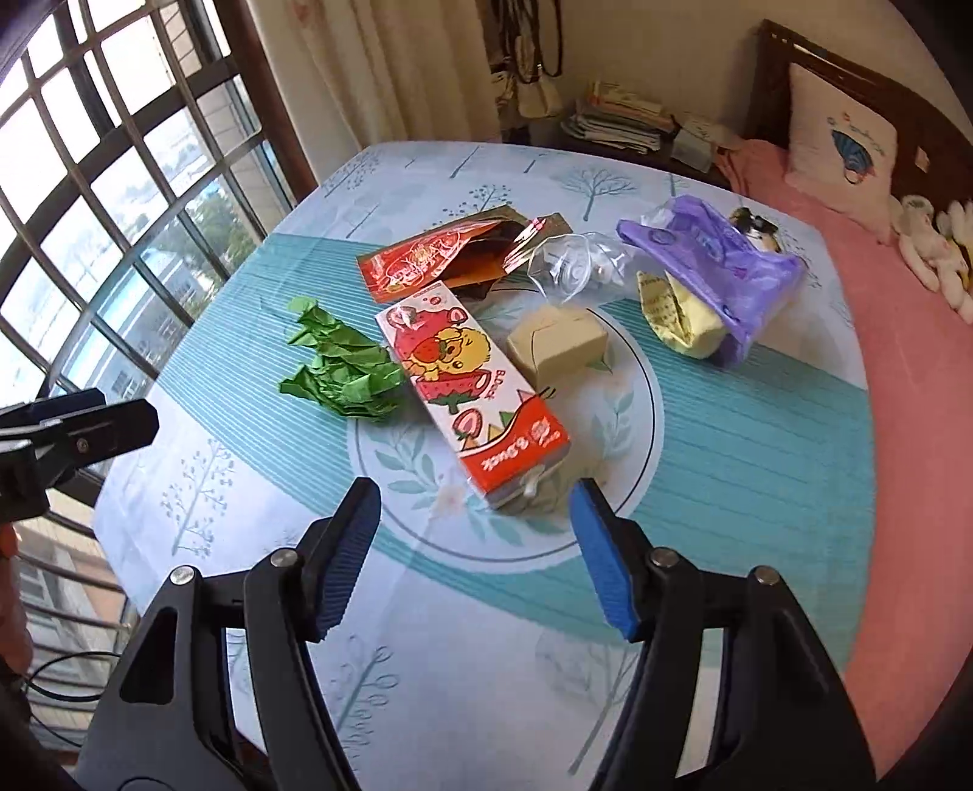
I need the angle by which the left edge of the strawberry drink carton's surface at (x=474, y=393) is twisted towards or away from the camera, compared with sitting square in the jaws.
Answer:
7° away
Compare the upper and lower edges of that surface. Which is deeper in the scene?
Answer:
Upper
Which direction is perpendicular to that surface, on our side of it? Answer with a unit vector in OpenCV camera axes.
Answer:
x=-0.10, y=-0.47, z=-0.88
